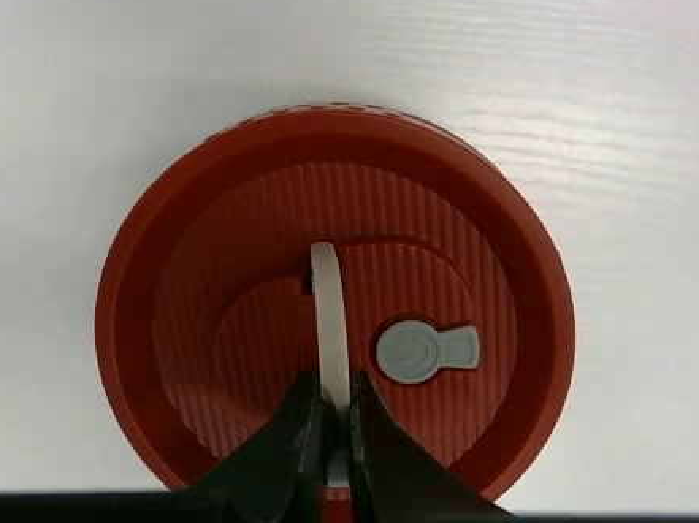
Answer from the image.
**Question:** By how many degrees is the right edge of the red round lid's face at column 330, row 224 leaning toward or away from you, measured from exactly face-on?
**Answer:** 4 degrees toward me

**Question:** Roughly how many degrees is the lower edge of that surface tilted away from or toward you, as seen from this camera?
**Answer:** 5 degrees away from me

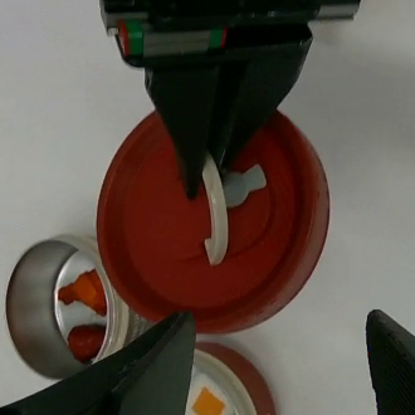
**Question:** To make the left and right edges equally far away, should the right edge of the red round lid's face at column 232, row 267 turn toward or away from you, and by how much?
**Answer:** turn it 21 degrees away from me

